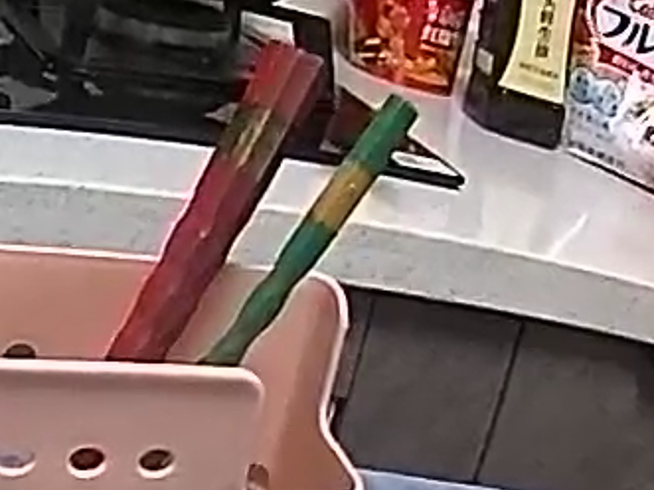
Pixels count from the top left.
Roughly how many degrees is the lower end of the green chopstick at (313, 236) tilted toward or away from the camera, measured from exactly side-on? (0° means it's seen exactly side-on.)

Away from the camera by 2 degrees

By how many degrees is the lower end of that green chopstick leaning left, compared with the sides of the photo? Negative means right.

36

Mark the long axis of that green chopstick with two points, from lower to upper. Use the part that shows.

(212, 372) and (408, 99)

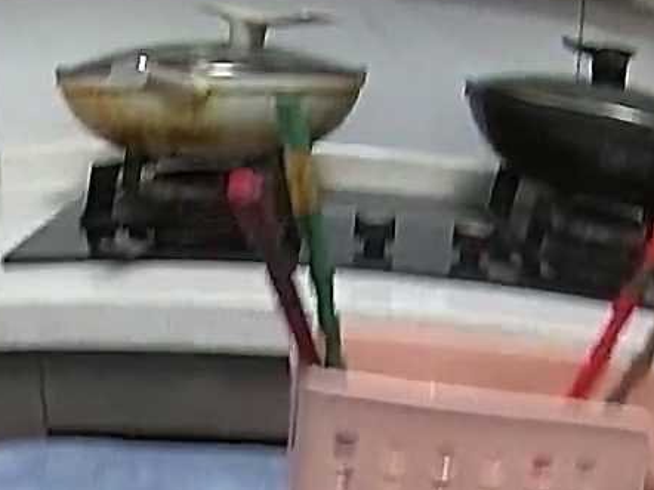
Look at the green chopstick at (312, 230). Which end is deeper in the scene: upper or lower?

The lower end

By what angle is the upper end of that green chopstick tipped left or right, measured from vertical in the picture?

Left by 11 degrees

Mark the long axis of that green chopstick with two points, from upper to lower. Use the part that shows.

(284, 95) and (337, 366)

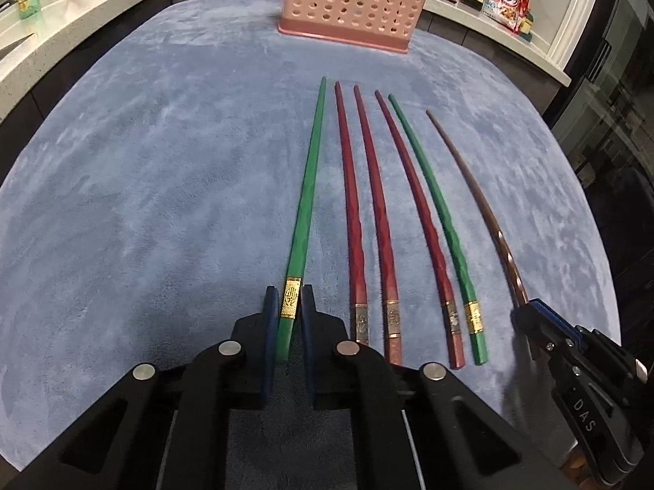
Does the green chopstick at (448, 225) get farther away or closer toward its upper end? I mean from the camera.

Farther away

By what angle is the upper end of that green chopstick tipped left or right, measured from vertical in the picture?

Left by 19 degrees

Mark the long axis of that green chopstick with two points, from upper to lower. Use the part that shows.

(389, 94) and (481, 364)

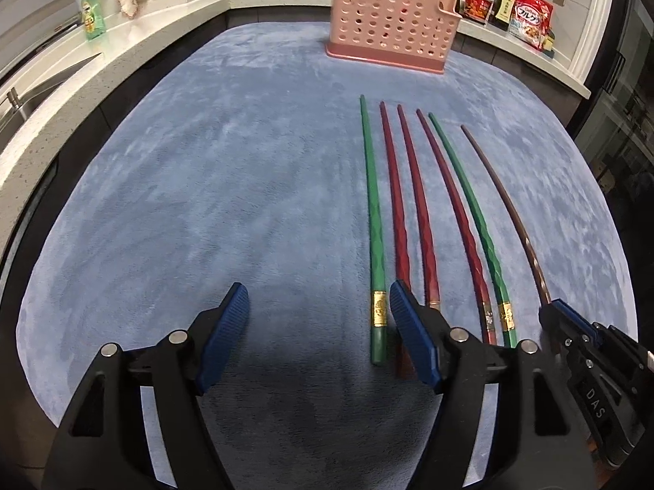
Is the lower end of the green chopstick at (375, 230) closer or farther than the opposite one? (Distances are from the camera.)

Closer

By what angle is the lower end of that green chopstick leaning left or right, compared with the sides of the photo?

Right by 3 degrees

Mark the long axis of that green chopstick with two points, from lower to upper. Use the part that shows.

(378, 365) and (362, 95)

